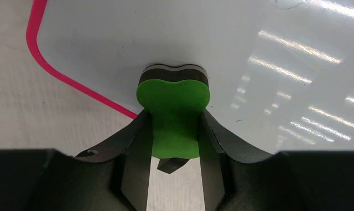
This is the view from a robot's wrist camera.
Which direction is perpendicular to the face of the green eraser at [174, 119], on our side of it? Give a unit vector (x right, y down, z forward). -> x=-0.03, y=0.64, z=-0.77
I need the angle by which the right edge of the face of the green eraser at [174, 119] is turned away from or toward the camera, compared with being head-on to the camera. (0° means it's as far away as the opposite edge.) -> 3° toward.
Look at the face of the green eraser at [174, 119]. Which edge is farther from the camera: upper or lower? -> Lower.
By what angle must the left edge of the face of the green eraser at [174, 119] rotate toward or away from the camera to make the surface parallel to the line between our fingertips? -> Turn it 2° toward the camera.
